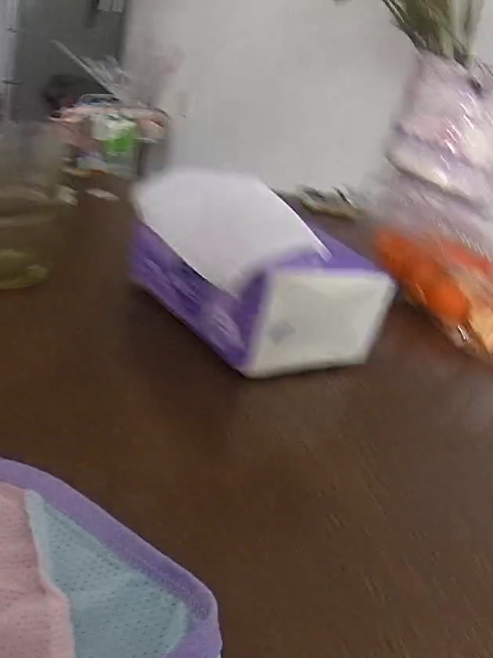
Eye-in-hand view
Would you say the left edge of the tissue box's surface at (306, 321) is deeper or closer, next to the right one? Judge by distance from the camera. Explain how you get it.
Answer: Normal (right, down, forward): x=0.56, y=0.50, z=-0.66
Result: closer
